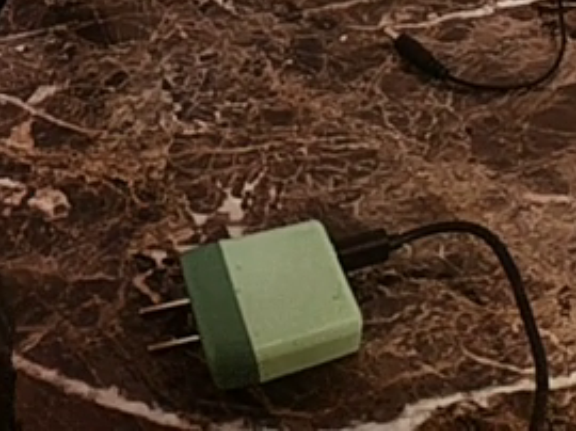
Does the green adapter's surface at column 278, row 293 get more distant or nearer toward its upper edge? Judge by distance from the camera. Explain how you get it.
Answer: Normal (right, down, forward): x=0.02, y=-0.54, z=-0.84
Result: more distant
